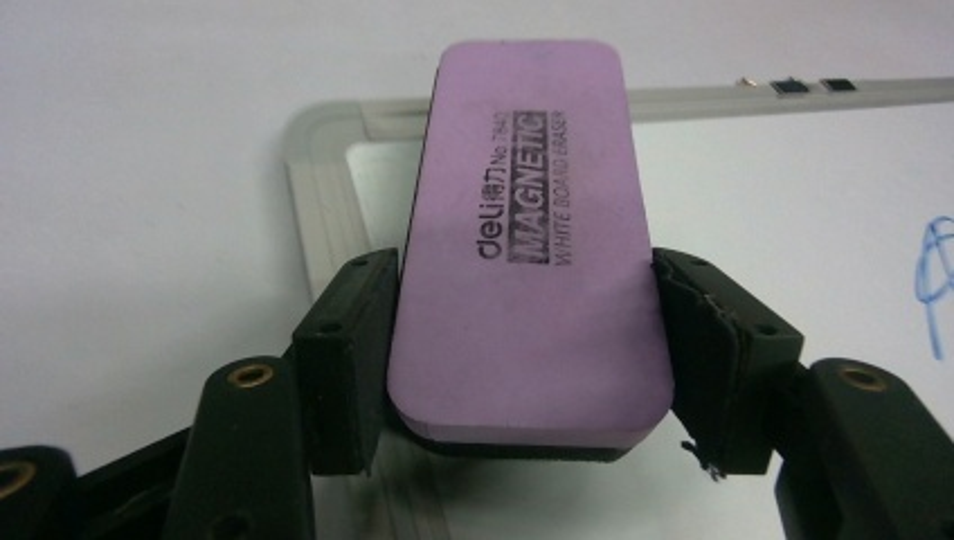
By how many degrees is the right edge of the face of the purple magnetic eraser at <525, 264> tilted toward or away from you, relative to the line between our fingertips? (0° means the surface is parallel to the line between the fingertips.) away by 1 degree
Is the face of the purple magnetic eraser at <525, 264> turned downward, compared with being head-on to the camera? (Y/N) N
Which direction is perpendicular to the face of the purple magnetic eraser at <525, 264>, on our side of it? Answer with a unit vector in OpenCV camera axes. x=0.02, y=-0.49, z=-0.87
